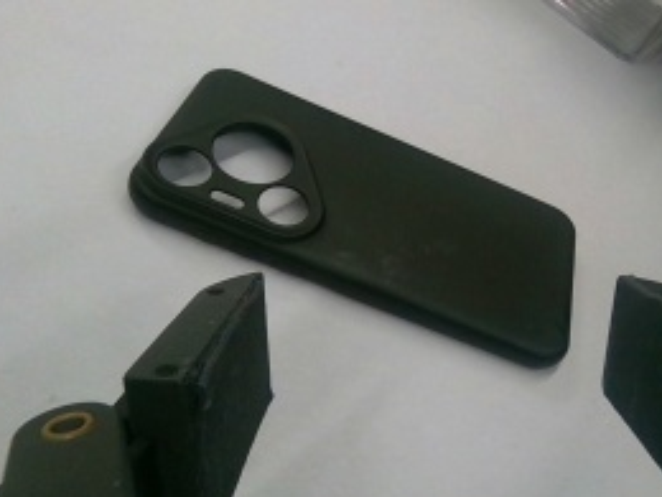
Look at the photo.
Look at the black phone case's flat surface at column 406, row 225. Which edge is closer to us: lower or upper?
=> Lower.
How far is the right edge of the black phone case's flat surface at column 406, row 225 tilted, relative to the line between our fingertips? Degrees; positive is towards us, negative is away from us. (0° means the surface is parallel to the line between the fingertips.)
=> -17
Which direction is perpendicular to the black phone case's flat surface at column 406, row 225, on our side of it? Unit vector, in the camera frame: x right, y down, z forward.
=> (0.22, -0.57, -0.79)
